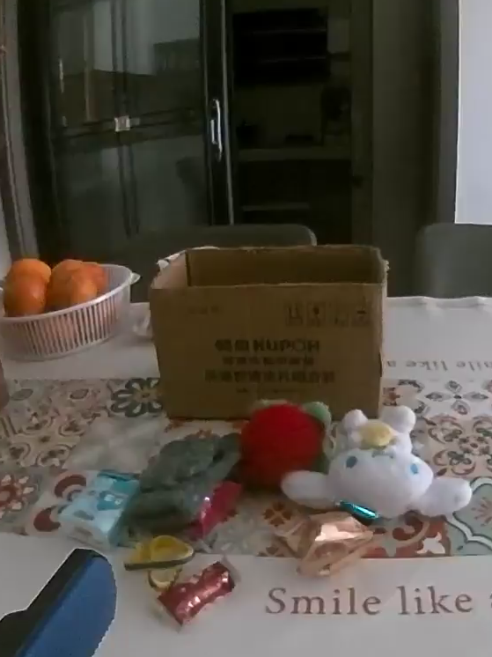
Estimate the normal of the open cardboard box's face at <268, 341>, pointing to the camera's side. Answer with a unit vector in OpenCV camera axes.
(-0.17, 0.41, -0.90)

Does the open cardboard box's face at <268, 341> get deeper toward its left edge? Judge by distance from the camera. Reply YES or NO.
YES

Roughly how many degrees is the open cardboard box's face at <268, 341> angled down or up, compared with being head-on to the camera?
Down by 26°

